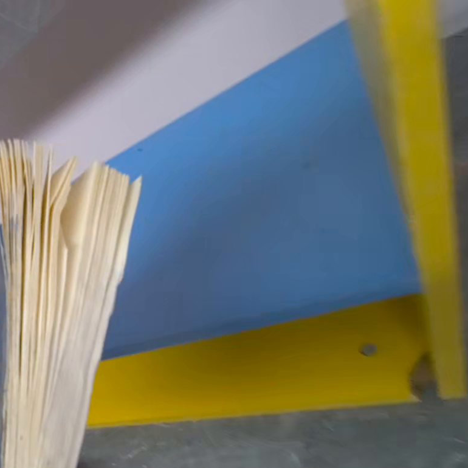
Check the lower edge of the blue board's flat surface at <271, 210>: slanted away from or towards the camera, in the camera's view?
towards
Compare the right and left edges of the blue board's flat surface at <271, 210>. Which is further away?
the left edge
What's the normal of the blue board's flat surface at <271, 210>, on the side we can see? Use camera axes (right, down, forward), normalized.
x=-0.38, y=-0.58, z=-0.72
